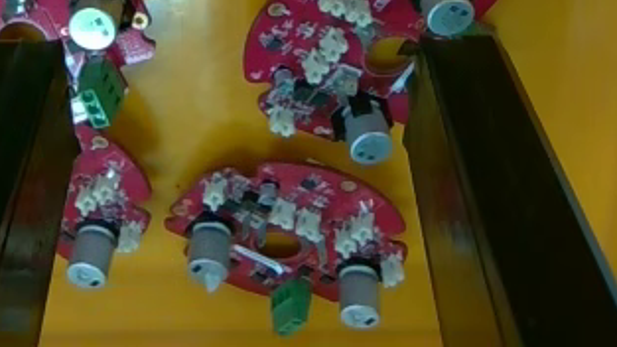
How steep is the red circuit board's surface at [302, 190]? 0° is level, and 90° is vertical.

10°

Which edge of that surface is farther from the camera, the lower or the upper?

The lower edge

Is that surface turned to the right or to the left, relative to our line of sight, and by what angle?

To the left by 4°

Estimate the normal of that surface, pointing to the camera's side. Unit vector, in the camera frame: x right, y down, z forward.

x=-0.03, y=0.85, z=-0.53

